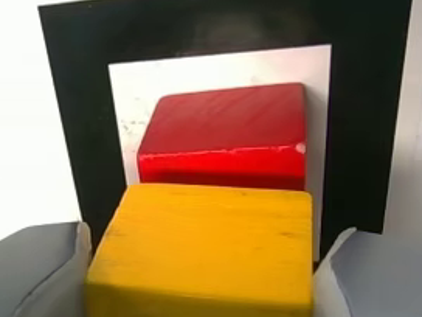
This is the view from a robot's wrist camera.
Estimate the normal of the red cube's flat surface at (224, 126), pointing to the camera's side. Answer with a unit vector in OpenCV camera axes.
x=-0.10, y=-0.89, z=-0.45
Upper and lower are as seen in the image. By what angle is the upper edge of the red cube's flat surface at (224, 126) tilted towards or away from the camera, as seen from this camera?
Away by 66°.
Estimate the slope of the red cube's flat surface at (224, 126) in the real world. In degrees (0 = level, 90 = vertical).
89°.
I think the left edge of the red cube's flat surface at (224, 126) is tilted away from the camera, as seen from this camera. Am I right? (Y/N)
Y
